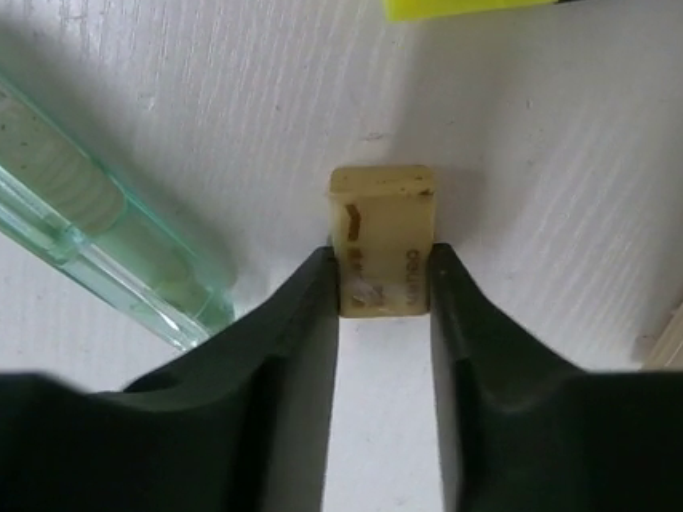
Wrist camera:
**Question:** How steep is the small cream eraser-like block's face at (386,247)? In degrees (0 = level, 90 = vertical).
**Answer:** 2 deg.

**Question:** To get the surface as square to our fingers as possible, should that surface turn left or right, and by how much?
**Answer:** Turn it left by 6 deg.

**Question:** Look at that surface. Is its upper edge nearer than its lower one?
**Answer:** Yes.

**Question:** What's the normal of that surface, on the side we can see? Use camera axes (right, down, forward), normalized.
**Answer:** (0.01, 0.59, -0.81)

